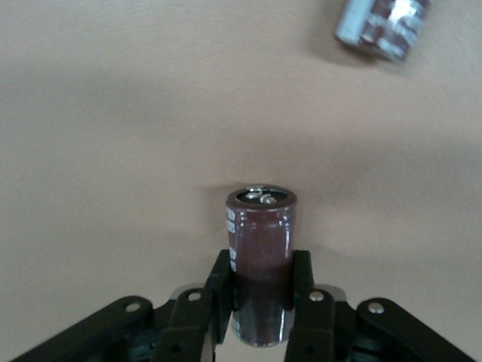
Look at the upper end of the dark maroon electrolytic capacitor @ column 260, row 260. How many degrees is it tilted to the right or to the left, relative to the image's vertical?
3 degrees left.

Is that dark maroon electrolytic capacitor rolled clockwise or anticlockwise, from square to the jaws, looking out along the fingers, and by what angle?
1 degree anticlockwise.

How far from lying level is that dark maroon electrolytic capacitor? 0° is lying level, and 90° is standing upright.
6 degrees.

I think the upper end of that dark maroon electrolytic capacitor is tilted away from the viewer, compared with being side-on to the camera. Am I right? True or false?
False.

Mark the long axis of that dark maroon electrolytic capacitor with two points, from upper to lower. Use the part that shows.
column 256, row 184 and column 265, row 346

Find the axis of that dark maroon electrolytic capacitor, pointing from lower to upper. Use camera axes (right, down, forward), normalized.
[-0.06, -0.98, -0.21]

